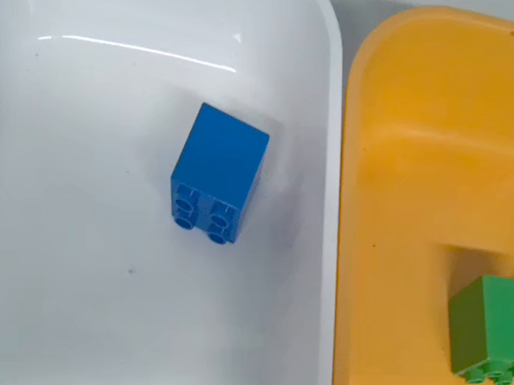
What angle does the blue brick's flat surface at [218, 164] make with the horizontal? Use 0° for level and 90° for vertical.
1°
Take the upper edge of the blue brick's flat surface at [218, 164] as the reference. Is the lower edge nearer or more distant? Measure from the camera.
nearer
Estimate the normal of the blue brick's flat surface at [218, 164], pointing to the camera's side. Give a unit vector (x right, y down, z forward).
[0.10, -0.46, -0.88]
